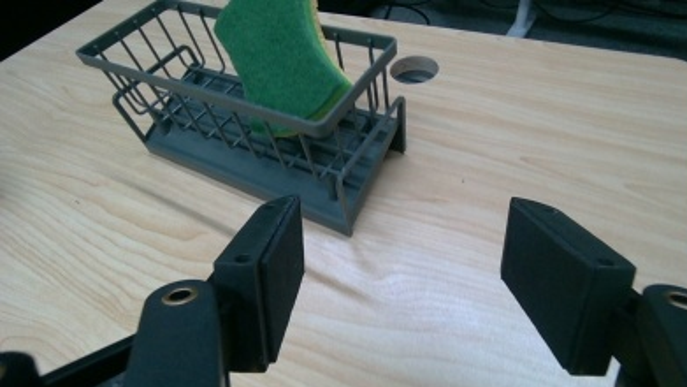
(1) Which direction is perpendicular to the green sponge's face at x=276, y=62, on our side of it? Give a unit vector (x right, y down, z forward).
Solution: x=-0.48, y=0.05, z=-0.88
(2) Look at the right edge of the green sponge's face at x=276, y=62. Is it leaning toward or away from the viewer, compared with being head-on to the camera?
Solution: toward the viewer
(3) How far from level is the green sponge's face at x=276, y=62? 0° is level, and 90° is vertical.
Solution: 44 degrees
